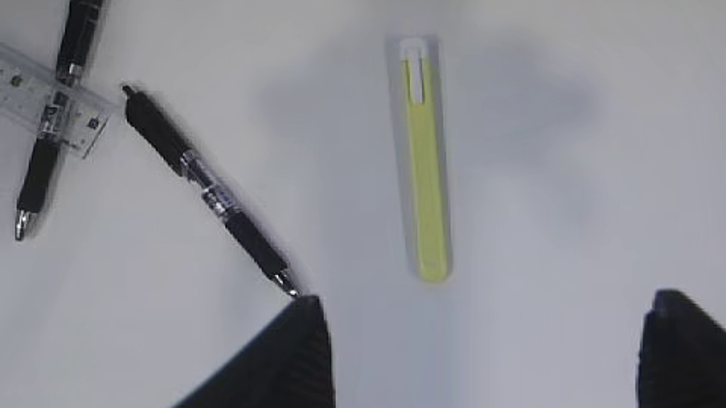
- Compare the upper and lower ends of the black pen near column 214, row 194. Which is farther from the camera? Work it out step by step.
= Ends: upper column 123, row 86; lower column 298, row 294
Axis, lower to upper (right, down, forward): x=-0.64, y=-0.74, z=0.21
Result: Upper.
